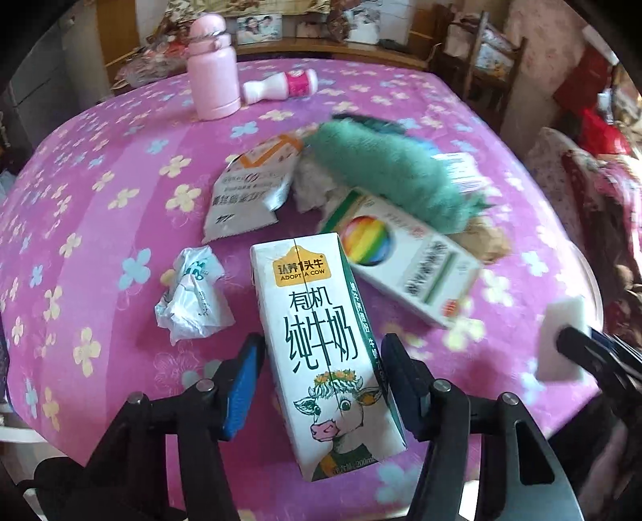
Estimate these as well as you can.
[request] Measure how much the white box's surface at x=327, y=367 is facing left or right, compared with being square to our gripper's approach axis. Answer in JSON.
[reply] {"direction": "right", "degrees": 5}
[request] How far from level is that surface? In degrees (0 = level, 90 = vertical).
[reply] 1°
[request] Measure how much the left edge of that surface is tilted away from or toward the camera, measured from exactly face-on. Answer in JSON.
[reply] {"direction": "toward", "degrees": 6}
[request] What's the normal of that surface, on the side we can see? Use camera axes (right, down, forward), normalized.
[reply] [0.09, -0.51, -0.86]
